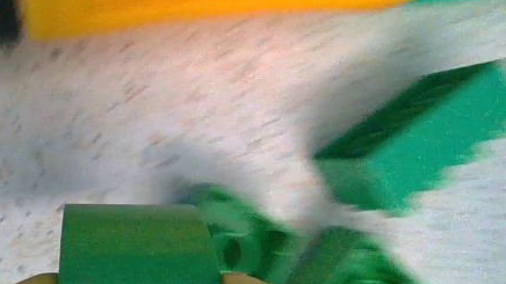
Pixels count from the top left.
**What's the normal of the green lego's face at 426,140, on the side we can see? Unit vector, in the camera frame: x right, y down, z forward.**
(0.41, -0.04, -0.91)

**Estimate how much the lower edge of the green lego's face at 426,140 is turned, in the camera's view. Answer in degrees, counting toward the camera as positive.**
3

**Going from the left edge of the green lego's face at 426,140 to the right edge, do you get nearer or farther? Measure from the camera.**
Farther.

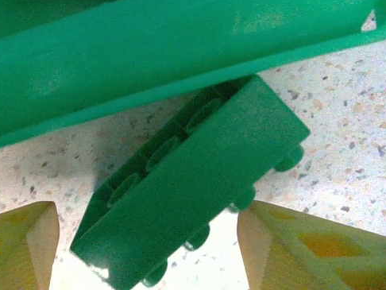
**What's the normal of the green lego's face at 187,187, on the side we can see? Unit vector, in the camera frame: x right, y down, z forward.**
(0.10, 0.28, -0.95)

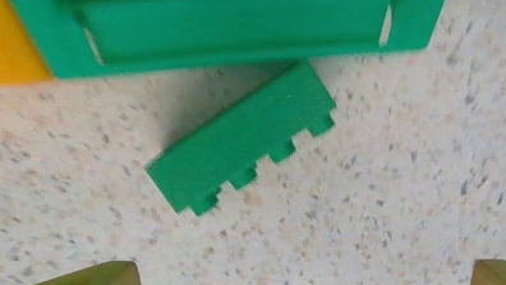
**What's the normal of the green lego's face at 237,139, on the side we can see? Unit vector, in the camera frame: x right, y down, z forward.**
(-0.01, 0.14, -0.99)

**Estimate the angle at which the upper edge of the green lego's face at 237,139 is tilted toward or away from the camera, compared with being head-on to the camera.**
Toward by 8 degrees.

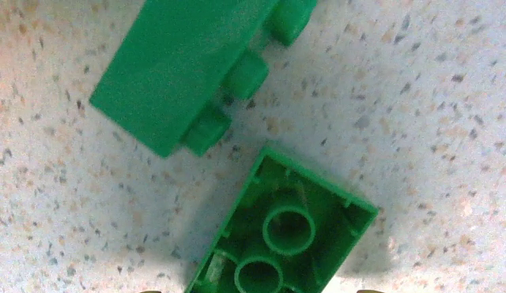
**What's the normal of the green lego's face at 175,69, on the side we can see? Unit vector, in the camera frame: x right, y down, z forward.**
(-0.08, 0.16, -0.98)

